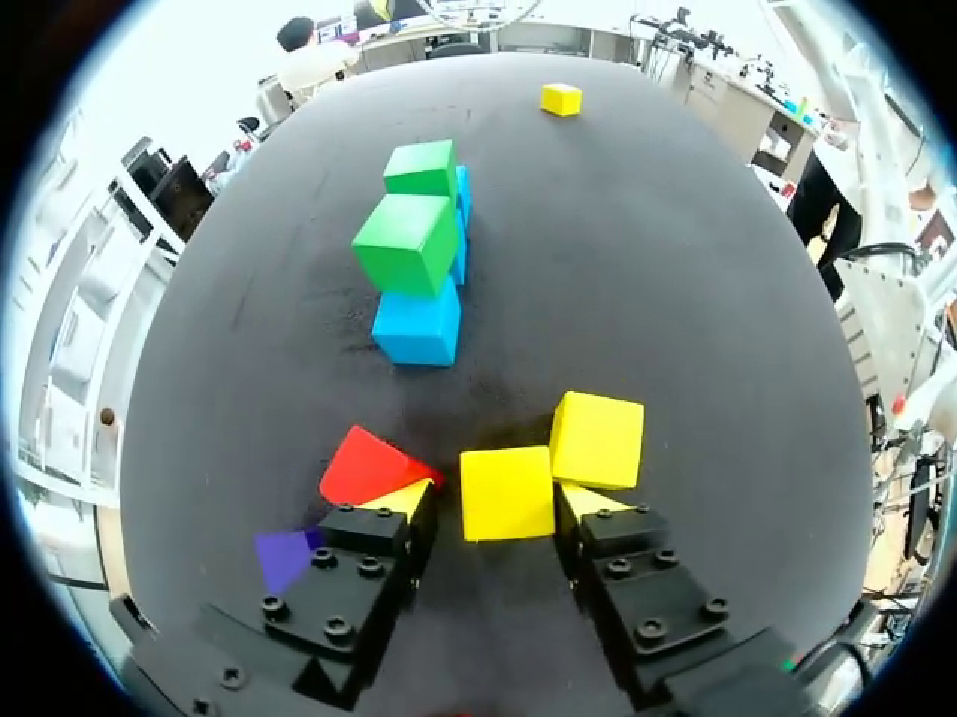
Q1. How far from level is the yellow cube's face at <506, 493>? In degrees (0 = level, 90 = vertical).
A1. 2°

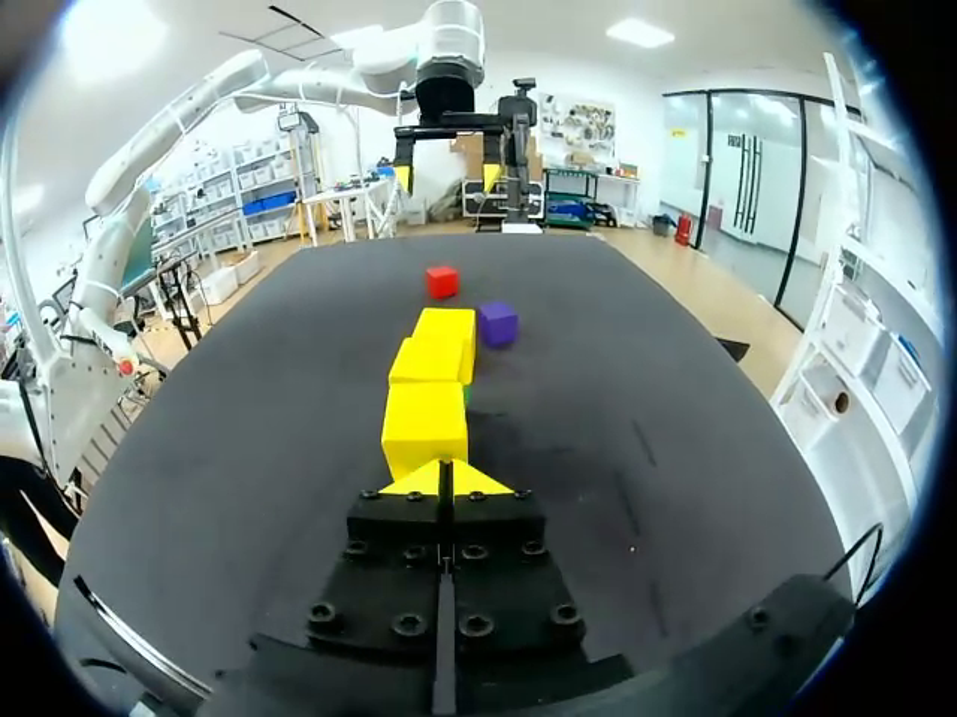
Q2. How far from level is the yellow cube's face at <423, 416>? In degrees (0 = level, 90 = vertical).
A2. 3°

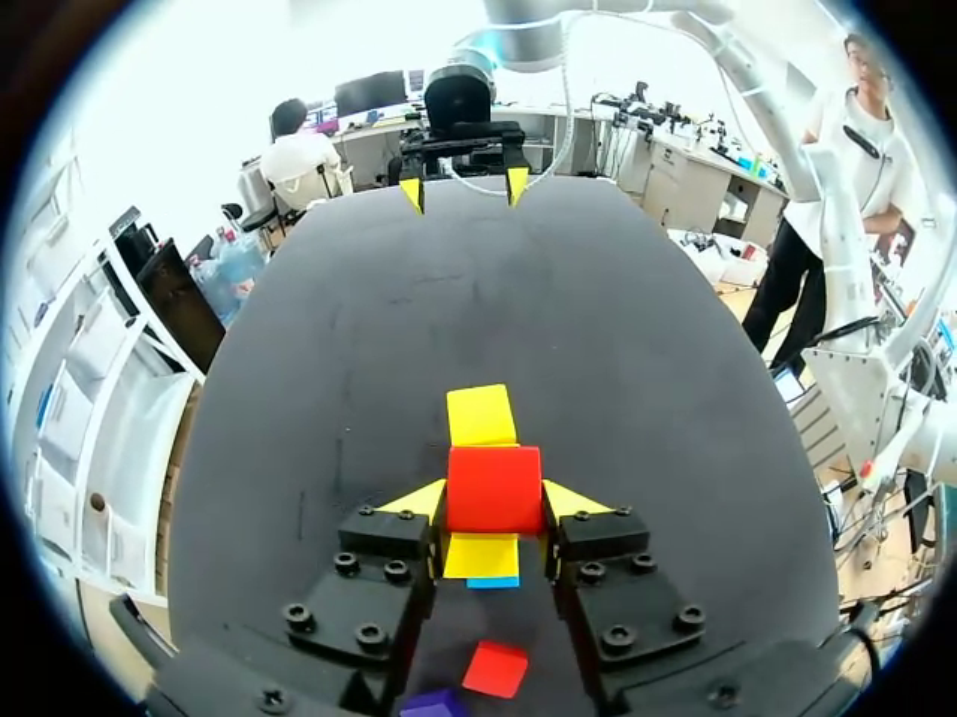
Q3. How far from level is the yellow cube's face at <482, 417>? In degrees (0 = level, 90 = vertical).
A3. 3°

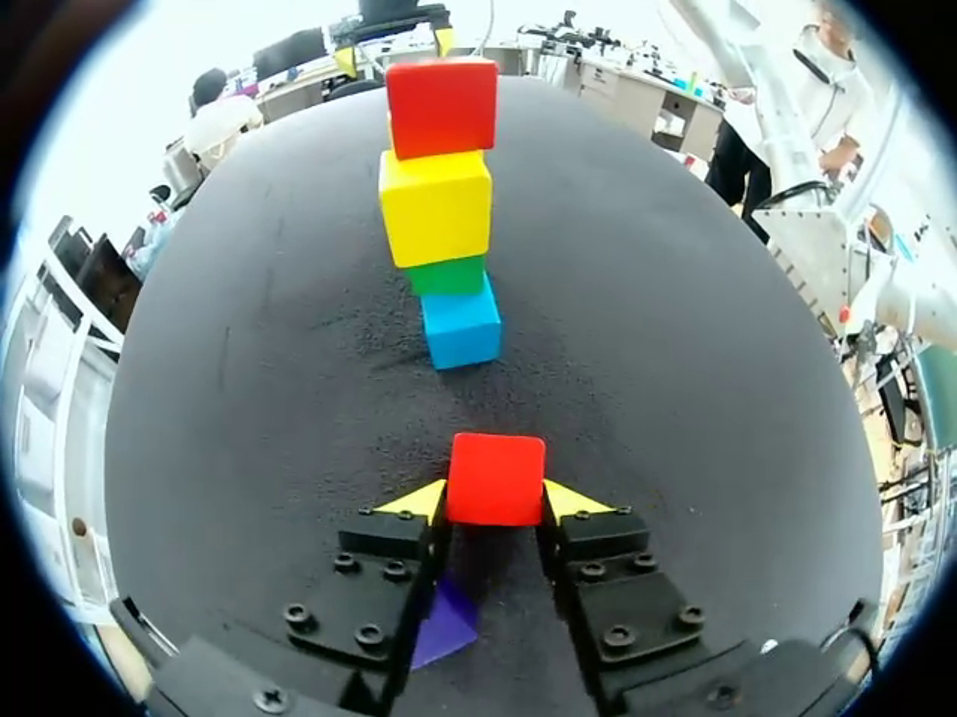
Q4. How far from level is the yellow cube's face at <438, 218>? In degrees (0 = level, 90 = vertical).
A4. 84°

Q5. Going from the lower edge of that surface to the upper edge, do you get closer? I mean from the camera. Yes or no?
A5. Yes

